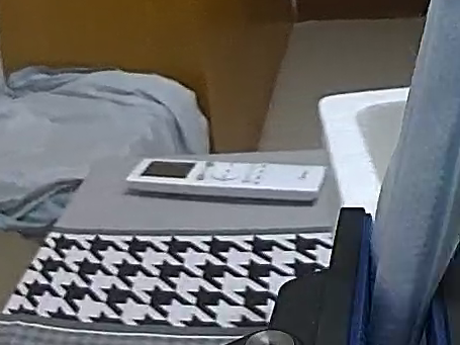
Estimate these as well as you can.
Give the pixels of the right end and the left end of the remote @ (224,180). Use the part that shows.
(324,186) and (125,172)
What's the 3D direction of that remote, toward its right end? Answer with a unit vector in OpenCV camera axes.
[0.95, 0.05, -0.32]
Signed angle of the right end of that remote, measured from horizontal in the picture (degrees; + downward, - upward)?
4
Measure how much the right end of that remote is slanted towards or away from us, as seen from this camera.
19 degrees towards us.
